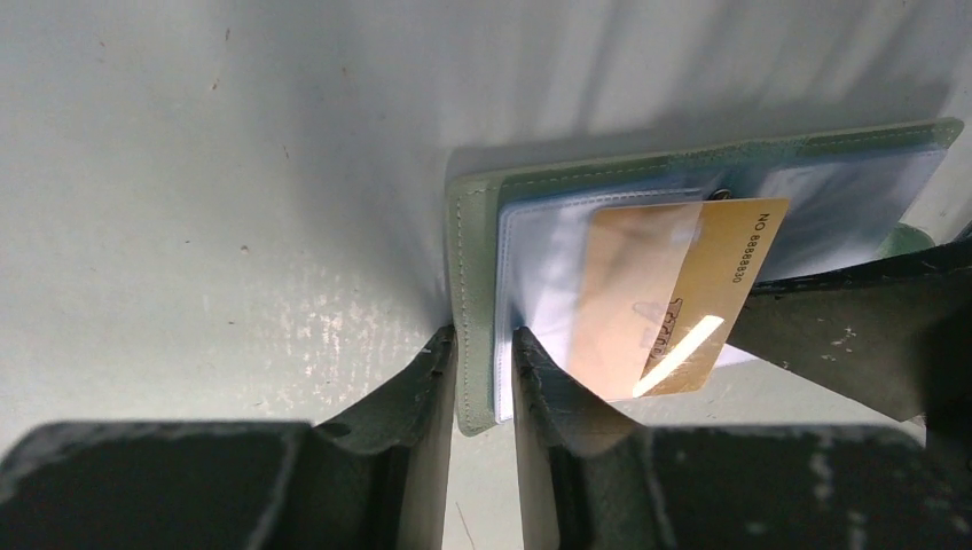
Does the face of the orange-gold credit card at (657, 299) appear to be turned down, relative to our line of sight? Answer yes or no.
yes
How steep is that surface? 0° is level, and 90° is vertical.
12 deg
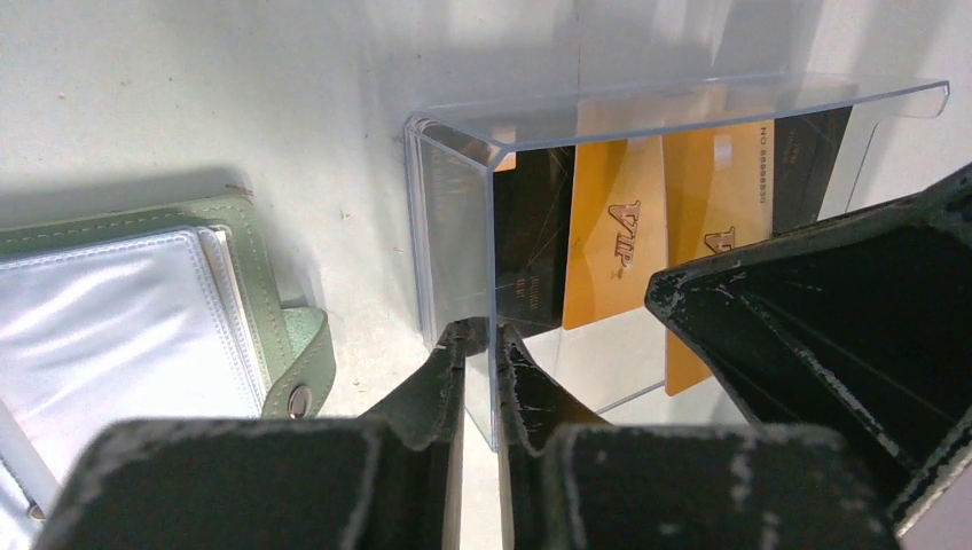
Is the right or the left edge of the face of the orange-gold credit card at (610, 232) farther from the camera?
right
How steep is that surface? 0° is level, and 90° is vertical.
1 deg
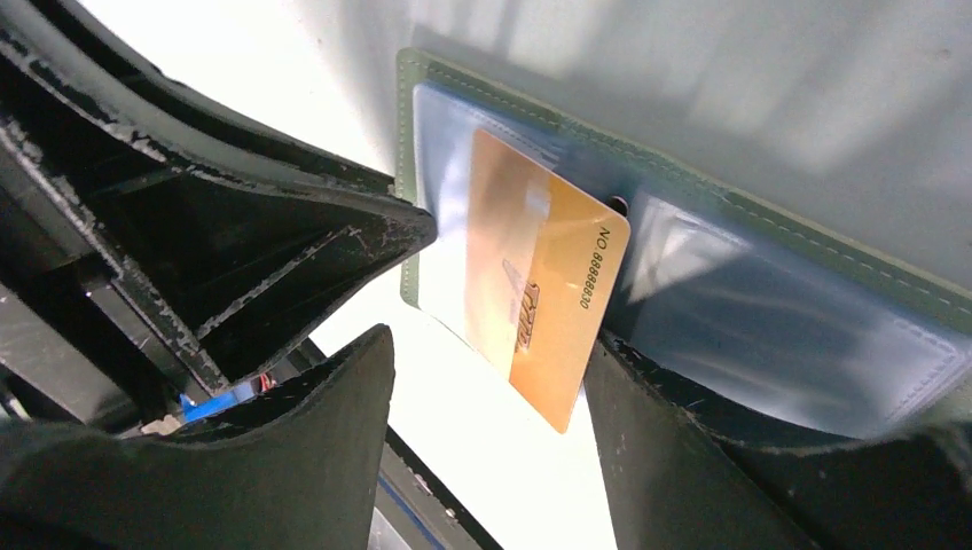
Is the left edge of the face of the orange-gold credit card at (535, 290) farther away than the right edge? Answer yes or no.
yes
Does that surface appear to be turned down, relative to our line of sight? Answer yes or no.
yes
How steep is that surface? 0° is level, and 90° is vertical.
9 deg
